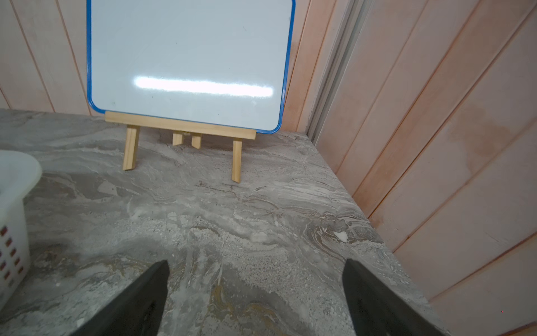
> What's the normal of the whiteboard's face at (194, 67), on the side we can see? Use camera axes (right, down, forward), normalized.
x=0.10, y=0.09, z=-0.99
